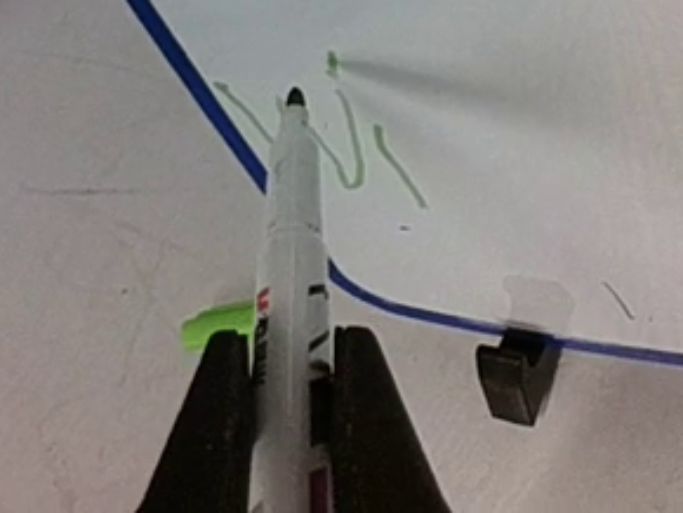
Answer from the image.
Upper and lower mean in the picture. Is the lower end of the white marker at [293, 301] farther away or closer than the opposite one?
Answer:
Closer
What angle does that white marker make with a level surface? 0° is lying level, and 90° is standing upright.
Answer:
23 degrees
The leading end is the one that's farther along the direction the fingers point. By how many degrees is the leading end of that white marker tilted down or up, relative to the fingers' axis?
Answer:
Down by 2 degrees
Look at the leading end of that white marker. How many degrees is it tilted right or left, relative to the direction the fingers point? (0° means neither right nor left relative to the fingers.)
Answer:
0 degrees
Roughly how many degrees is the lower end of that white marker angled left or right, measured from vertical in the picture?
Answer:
Left by 1 degree
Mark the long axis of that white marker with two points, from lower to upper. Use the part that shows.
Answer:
[290, 512] and [295, 90]
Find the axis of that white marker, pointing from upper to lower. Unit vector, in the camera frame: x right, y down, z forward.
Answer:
x=0.04, y=0.72, z=-0.69
